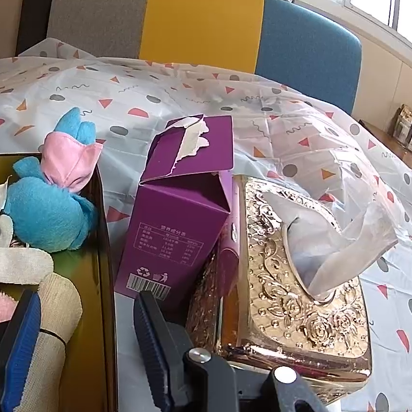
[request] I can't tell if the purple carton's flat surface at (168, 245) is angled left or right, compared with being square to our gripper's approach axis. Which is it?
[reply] left
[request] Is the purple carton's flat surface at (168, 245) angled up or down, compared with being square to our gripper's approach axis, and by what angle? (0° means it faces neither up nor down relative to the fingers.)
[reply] 26 degrees down
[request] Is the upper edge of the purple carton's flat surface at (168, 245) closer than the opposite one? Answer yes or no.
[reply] yes
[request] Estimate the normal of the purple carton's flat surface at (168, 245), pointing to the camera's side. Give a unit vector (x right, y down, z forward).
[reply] (-0.05, 0.58, -0.81)
